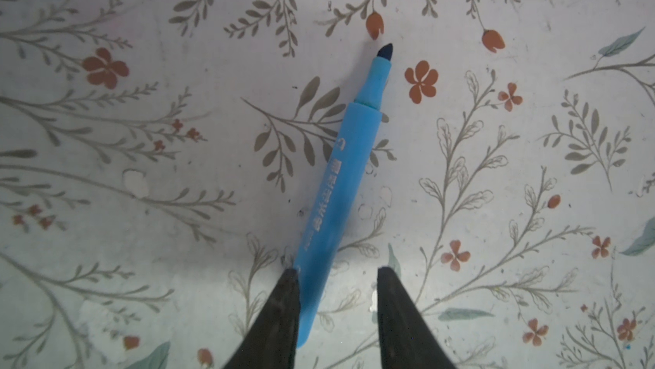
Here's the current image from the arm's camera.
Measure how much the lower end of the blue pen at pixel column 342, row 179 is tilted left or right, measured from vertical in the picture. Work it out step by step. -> Ends: lower column 289, row 343; upper column 386, row 42
Result: 18 deg left
